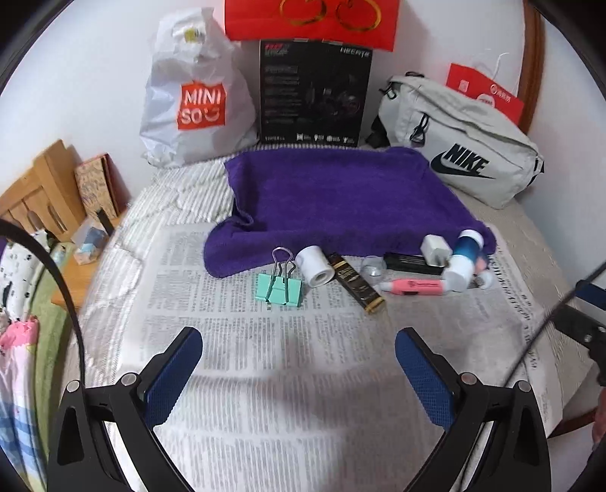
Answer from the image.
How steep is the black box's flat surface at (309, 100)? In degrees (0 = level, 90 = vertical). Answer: 88°.
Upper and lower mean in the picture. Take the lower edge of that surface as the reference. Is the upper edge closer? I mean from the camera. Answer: Yes.
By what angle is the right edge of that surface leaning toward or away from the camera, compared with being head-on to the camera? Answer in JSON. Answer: {"direction": "away", "degrees": 5}
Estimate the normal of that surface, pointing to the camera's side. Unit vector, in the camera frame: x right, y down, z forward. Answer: x=0.06, y=0.75, z=-0.66
